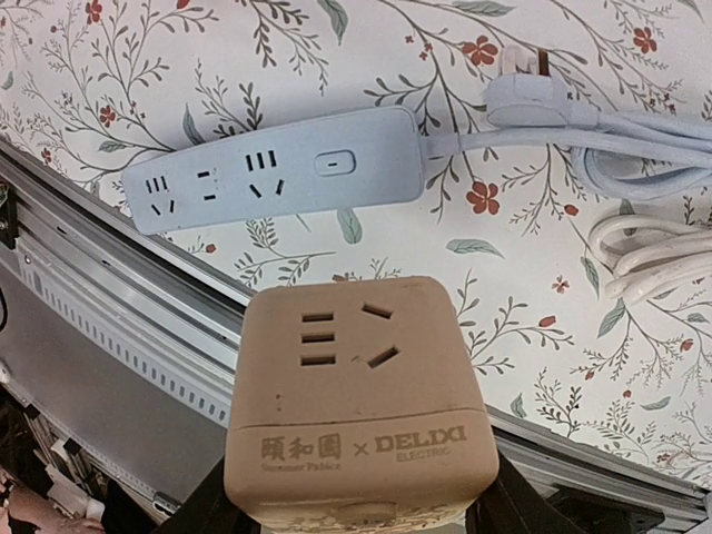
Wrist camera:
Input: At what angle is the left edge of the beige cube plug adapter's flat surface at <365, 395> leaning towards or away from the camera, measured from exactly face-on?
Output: away by 1°
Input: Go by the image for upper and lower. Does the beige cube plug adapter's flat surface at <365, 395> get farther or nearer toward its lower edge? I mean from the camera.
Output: nearer
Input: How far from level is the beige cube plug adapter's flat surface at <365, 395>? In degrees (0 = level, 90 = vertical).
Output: 76°
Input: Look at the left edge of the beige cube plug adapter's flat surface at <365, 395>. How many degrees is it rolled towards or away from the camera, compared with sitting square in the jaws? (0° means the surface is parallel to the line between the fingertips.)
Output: 0°
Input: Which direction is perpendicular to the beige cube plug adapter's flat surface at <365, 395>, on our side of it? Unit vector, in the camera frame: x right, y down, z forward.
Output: [-0.03, -0.74, -0.67]
